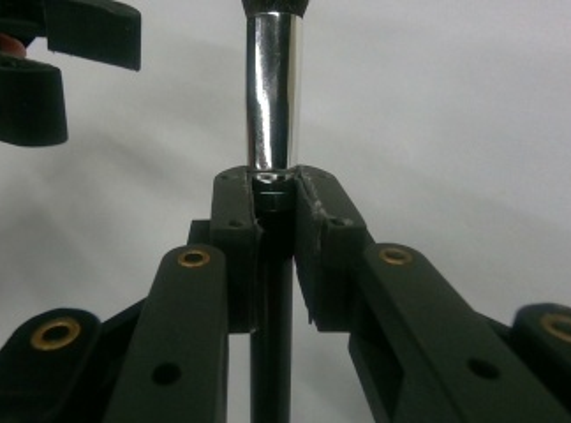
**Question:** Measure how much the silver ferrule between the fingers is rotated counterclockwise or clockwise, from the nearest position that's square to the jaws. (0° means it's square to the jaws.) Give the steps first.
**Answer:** Ends: upper (x=276, y=13); lower (x=271, y=170)
Axis, lower to upper (right, down, forward): [0.04, -0.97, -0.24]
Fingers: [-0.11, -0.31, 0.95]
Result: 0 degrees

